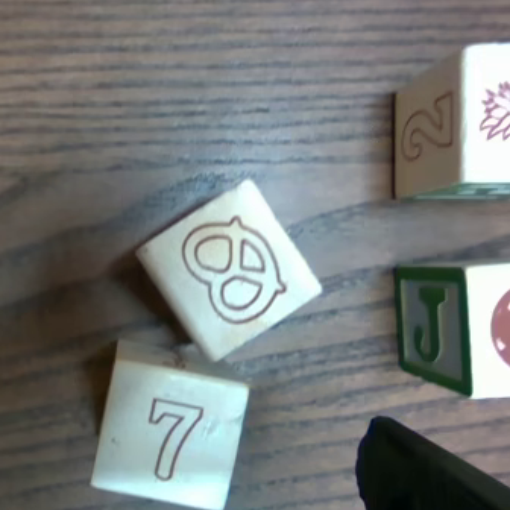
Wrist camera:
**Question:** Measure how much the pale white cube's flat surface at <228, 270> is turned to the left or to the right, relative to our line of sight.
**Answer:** To the right by 10 degrees

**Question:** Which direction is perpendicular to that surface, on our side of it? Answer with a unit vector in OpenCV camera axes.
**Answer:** x=0.23, y=-0.02, z=-0.97

